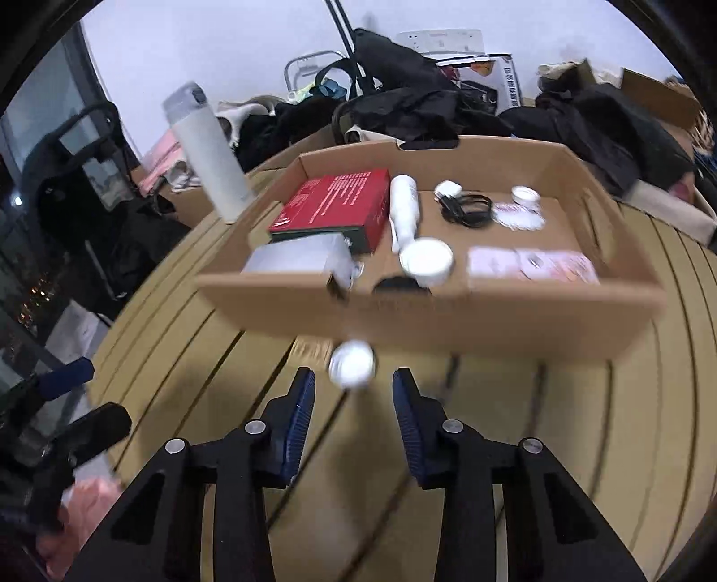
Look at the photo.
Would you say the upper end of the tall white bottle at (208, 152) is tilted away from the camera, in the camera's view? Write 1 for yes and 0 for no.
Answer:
0
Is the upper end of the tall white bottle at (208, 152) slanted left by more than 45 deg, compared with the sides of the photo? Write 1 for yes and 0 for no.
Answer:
0
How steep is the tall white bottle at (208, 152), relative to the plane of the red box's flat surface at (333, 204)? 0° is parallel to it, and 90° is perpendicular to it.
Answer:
86 deg
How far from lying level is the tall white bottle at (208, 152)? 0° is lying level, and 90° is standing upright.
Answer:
86 deg
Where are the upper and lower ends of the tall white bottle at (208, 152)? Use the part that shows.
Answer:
(179, 87) and (241, 218)
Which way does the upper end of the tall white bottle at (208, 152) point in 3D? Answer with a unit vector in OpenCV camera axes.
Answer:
[-0.19, -0.66, -0.73]
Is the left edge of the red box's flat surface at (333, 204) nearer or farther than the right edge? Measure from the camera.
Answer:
Farther
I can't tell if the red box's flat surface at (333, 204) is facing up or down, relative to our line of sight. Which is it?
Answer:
Up
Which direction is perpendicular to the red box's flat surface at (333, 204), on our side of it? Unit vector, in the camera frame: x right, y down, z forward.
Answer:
[-0.24, -0.63, -0.74]
